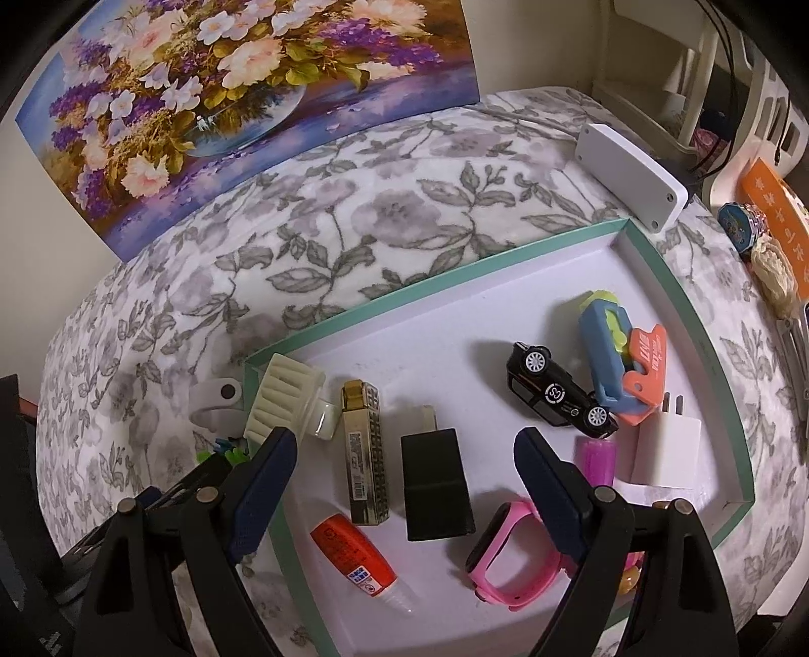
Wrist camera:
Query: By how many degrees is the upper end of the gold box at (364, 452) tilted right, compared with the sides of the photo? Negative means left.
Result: -5
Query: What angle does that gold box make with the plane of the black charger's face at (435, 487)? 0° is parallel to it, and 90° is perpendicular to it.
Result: 3°
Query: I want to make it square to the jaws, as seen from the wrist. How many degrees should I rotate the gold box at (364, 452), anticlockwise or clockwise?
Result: turn it clockwise by 7°
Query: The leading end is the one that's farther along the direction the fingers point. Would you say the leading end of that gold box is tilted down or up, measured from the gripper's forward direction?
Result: up
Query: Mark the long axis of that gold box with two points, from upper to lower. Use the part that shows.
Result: (359, 379) and (370, 525)
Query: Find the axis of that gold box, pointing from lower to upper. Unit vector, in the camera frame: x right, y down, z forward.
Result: [-0.10, -0.89, 0.45]
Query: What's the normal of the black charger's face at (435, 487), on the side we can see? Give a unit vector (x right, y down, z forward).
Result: [-0.19, -0.48, -0.86]
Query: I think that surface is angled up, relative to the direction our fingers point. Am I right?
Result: yes
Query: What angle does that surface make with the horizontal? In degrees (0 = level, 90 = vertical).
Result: 5°
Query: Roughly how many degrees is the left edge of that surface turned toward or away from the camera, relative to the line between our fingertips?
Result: away by 11°
